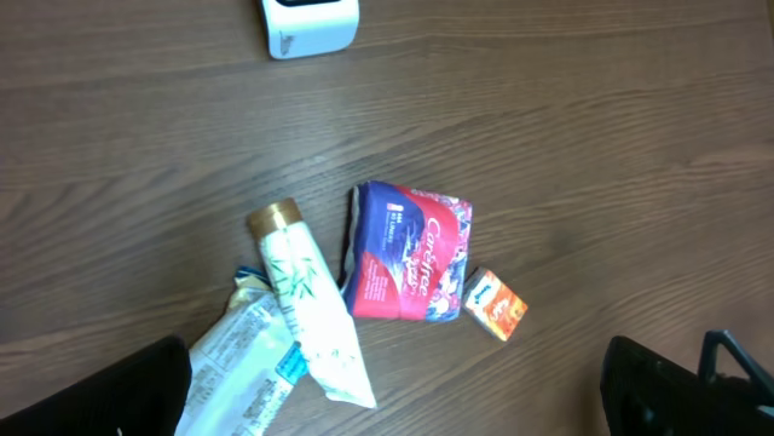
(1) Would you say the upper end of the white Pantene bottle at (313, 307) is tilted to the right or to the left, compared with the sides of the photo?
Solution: left
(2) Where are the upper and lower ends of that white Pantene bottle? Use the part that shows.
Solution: (269, 205) and (360, 414)
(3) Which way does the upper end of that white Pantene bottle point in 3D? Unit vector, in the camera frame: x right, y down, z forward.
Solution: x=-0.39, y=-0.92, z=-0.01
